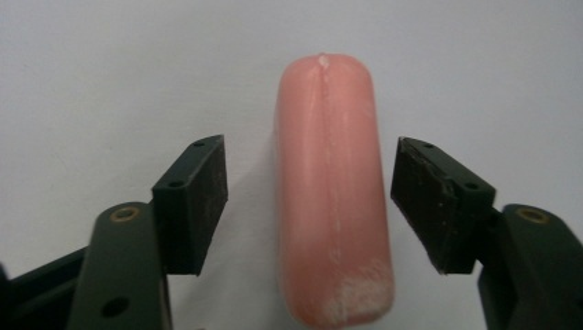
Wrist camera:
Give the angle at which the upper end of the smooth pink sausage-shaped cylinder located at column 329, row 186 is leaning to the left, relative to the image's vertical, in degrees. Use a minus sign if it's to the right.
6
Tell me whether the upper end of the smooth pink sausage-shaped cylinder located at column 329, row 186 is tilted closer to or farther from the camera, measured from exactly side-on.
Farther
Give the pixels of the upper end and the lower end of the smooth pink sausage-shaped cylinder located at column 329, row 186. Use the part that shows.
column 316, row 55 and column 342, row 327
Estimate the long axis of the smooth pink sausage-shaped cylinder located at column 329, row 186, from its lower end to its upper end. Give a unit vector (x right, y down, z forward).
(-0.07, -0.97, 0.22)
